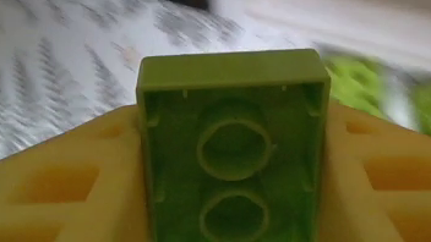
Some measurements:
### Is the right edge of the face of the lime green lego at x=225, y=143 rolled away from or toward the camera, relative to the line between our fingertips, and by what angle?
Away from the camera by 3 degrees

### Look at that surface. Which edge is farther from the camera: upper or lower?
The lower edge

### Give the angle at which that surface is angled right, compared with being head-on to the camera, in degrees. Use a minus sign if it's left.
4

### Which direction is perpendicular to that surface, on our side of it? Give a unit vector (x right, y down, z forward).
(0.03, 0.56, -0.83)

